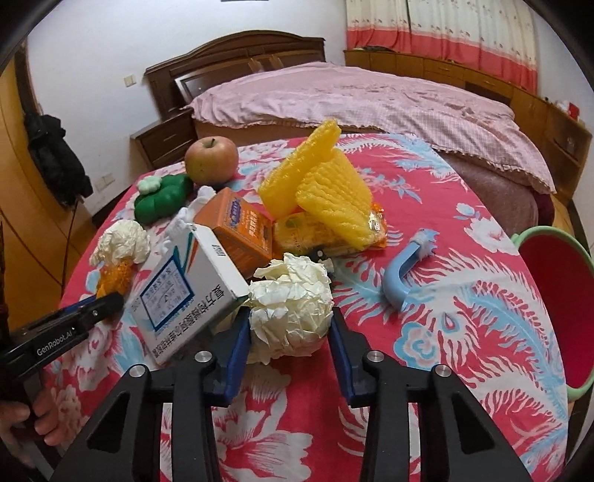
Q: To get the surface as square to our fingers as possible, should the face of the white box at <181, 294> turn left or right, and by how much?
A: turn it right by 18 deg
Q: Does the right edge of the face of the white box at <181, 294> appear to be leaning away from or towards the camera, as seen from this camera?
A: towards the camera
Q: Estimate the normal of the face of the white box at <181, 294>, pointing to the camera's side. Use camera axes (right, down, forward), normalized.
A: (-0.28, -0.07, -0.96)
